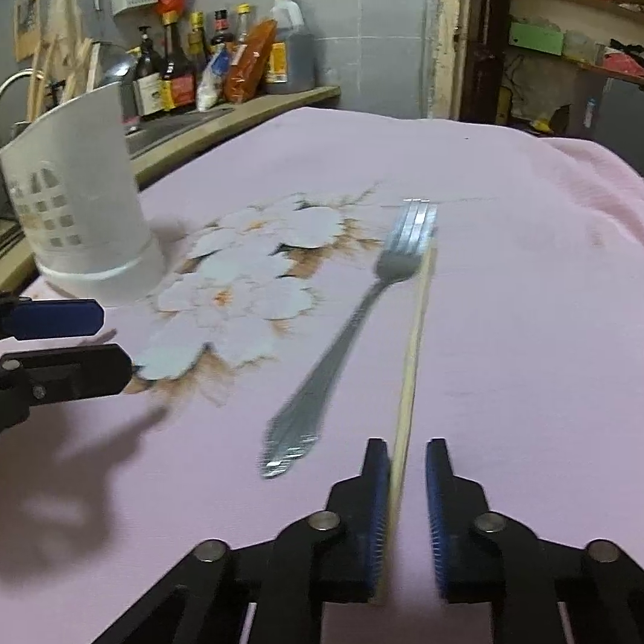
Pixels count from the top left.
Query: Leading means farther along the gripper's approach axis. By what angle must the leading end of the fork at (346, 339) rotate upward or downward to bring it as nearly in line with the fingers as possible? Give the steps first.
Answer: Ends: upper (433, 204); lower (266, 478)
Axis, lower to upper (right, down, forward): x=0.46, y=-0.66, z=0.59
Fingers: x=0.21, y=-0.17, z=0.96
Result: turn it 34° downward
